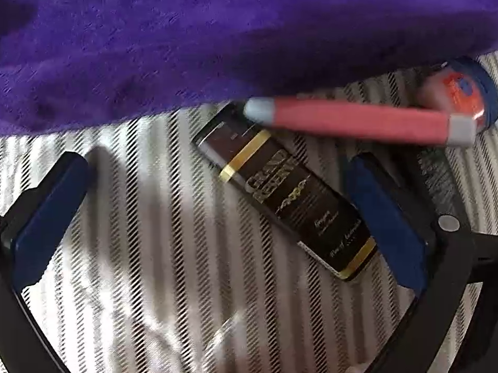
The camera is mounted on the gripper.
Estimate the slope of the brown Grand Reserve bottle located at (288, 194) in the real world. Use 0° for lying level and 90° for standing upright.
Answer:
0°.
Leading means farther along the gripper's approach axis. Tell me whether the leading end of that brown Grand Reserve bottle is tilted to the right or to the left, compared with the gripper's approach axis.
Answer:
Left.
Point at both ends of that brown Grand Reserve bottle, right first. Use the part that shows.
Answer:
(369, 261) and (208, 122)
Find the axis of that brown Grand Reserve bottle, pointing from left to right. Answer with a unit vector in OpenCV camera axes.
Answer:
(0.73, 0.68, 0.00)
